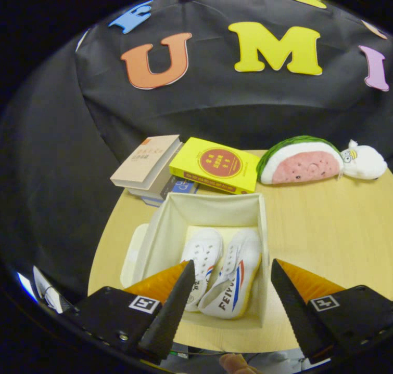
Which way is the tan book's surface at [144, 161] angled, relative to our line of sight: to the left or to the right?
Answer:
Left
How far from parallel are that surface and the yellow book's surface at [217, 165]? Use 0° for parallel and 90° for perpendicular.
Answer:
23°
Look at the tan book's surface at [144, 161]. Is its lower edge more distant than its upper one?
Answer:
No
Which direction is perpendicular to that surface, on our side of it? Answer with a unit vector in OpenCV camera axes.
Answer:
(-0.29, -0.62, -0.73)
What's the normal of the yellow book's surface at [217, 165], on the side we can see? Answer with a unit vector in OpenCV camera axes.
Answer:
(0.08, -0.54, -0.83)
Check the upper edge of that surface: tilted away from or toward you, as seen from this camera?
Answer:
Away
